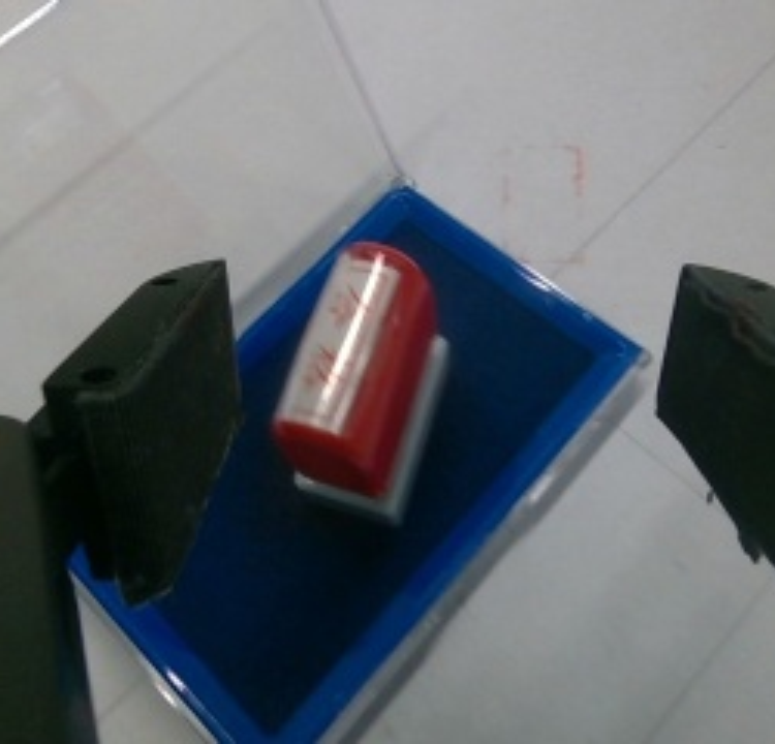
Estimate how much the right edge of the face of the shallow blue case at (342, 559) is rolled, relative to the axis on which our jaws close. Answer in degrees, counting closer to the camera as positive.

6

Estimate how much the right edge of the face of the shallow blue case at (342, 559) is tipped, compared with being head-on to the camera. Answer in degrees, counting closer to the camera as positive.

11

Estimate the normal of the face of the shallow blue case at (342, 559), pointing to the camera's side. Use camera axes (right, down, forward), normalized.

[-0.13, -0.38, -0.91]

